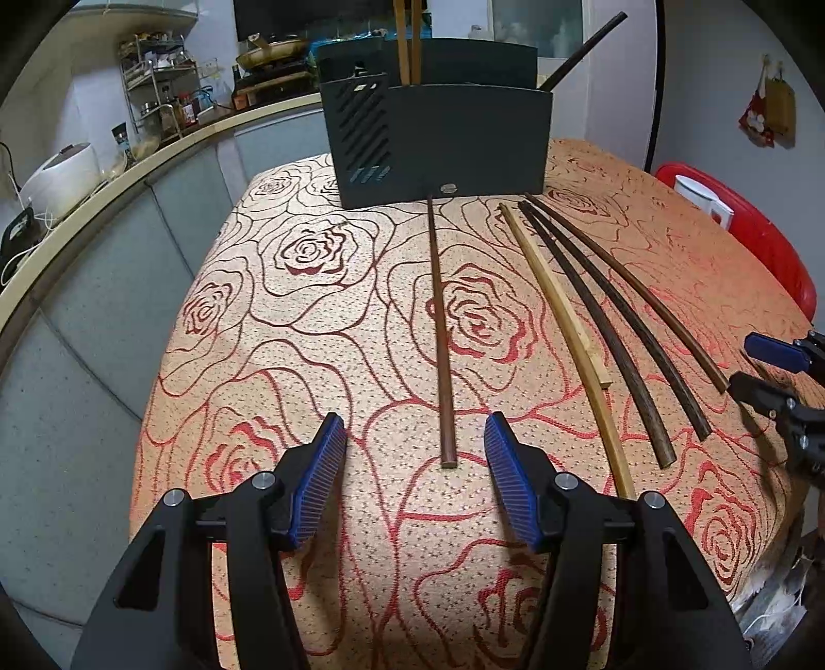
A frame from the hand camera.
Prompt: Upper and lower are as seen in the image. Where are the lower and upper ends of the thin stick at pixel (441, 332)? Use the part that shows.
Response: (449, 468) and (428, 197)

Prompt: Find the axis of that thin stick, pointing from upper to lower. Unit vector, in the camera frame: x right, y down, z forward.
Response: (-0.01, 0.72, -0.69)

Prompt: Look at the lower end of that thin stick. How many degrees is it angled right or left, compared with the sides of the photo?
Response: right by 4°

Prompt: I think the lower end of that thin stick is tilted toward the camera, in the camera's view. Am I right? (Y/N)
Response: Y

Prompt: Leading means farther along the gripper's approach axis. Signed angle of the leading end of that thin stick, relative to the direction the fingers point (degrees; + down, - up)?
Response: -32

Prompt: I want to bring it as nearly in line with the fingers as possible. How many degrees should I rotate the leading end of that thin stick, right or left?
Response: turn it left by 1°

